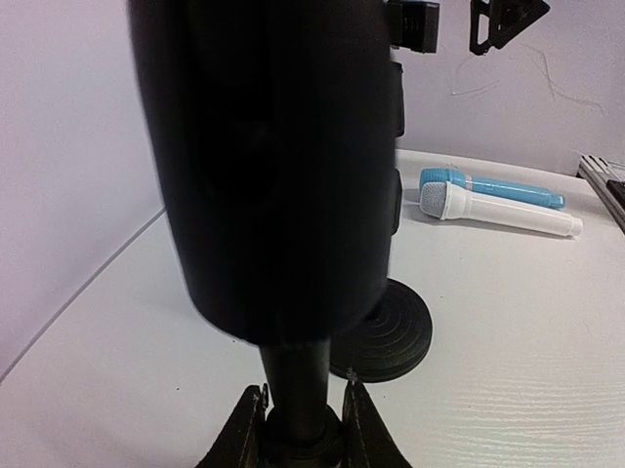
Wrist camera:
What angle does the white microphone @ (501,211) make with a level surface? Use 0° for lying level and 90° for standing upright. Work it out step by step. Ends: right (582,227); left (420,197)
Axis, left to right (right, down, forward): (0.97, 0.16, -0.21)
Up: (-0.06, -0.80, -0.59)
Result: 4 deg
